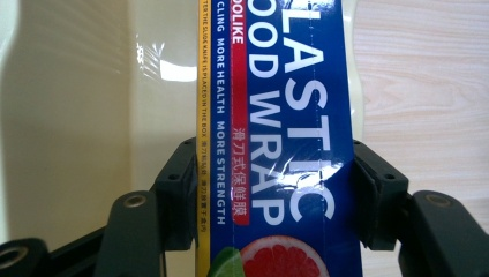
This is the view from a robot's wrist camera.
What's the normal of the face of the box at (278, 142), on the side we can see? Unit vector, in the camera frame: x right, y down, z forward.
x=0.07, y=-0.16, z=-0.99
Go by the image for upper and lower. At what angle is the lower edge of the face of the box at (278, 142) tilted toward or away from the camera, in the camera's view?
8 degrees toward the camera
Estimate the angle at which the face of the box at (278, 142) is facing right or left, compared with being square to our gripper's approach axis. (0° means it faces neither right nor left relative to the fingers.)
4 degrees right
